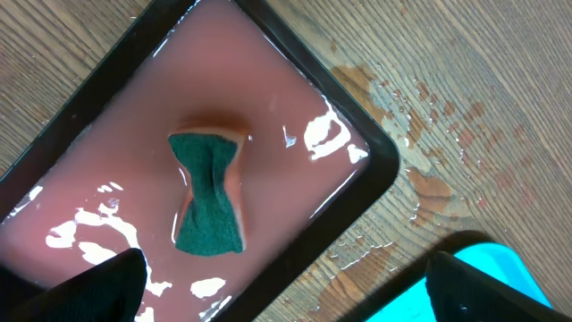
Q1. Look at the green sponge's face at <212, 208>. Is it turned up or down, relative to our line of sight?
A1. Down

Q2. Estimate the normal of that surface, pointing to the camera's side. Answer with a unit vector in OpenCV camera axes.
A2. (0.17, 0.22, -0.96)

